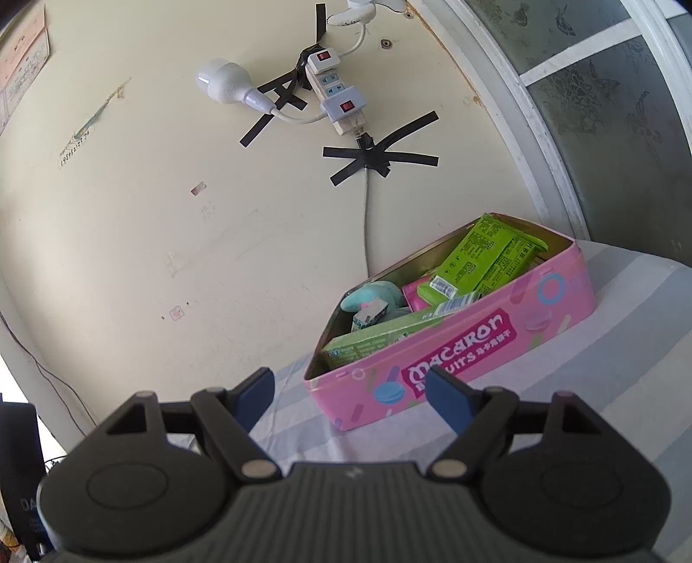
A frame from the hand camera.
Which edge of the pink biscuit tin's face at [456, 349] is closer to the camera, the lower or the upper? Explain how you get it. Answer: Normal (right, down, forward): x=-0.15, y=0.29, z=-0.94
Result: Upper
